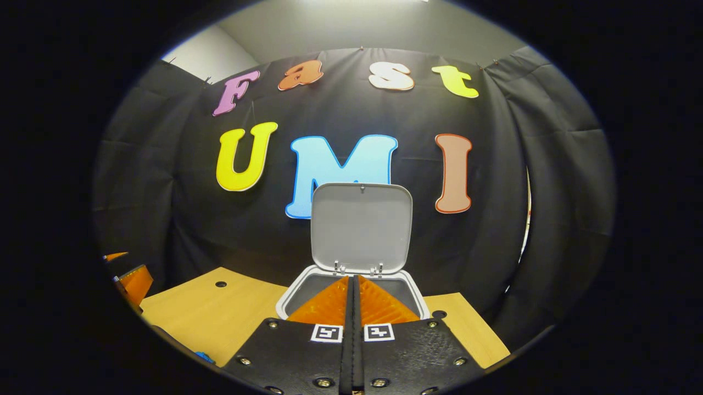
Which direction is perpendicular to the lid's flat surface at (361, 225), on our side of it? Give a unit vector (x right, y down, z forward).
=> [-0.06, 0.17, -0.98]
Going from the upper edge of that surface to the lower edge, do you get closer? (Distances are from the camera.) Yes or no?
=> no
